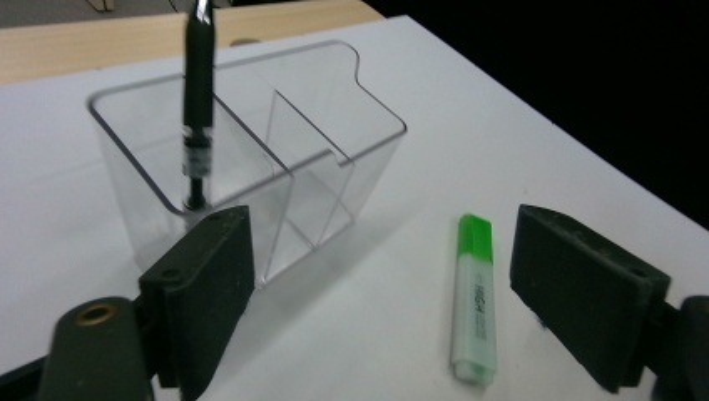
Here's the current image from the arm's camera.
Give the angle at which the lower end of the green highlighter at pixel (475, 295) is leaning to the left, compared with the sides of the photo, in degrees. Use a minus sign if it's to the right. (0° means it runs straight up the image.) 1
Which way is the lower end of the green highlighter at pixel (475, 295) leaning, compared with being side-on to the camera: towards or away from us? towards
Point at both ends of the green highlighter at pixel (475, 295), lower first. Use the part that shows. (473, 383) and (476, 214)
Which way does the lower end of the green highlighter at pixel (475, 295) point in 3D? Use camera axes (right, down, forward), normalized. x=-0.24, y=0.69, z=-0.68
